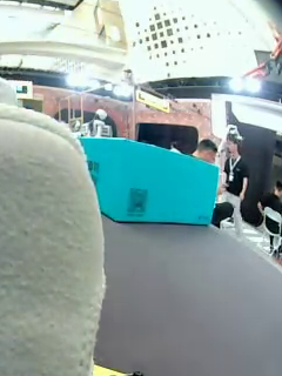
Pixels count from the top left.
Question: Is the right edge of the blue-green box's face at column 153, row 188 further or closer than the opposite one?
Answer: further

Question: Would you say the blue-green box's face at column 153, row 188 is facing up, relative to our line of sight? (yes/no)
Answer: no

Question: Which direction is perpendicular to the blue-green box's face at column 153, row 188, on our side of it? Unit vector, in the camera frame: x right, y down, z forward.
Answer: (0.62, 0.19, -0.76)

